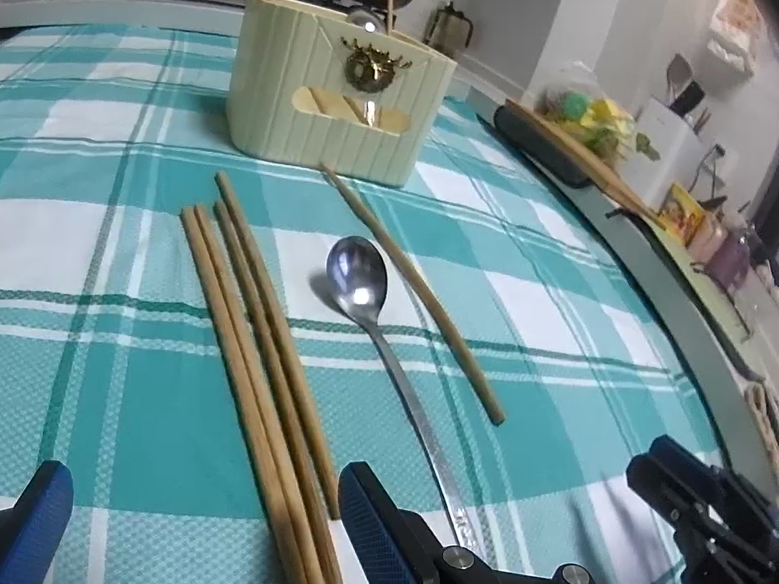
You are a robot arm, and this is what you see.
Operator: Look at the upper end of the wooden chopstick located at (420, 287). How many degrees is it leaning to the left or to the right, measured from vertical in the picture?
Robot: To the left by 35°
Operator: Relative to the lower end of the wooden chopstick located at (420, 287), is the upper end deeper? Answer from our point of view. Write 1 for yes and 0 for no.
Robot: 1
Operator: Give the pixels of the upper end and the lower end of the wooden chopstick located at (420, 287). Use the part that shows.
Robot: (322, 162) and (502, 422)
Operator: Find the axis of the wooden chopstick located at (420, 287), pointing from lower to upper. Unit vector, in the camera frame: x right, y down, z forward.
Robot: x=-0.47, y=-0.71, z=0.53
